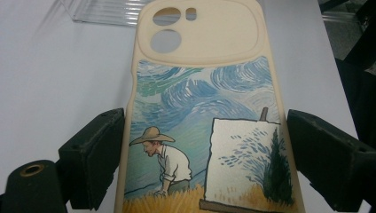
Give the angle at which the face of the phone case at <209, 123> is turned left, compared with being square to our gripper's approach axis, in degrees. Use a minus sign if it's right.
-1
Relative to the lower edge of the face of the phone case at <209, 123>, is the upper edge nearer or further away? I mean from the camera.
further away
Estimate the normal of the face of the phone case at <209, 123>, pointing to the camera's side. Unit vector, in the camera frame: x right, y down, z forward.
(0.01, -0.43, -0.90)
